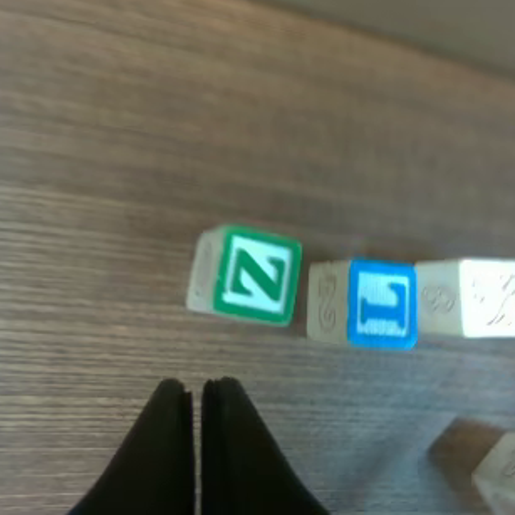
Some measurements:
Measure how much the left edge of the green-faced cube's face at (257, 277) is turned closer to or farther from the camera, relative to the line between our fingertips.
12 degrees closer to the camera
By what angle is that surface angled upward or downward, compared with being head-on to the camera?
5 degrees upward
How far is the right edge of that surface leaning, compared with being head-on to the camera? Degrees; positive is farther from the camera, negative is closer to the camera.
17
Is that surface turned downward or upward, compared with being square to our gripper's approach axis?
upward
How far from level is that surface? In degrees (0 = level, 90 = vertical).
5 degrees
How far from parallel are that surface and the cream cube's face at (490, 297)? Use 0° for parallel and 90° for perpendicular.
1 degree
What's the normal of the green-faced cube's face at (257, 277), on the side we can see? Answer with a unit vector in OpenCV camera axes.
x=0.30, y=-0.12, z=-0.95
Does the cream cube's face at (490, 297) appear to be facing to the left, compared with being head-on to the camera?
nope
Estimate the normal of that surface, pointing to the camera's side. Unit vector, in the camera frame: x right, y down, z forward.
x=0.31, y=-0.11, z=-0.95
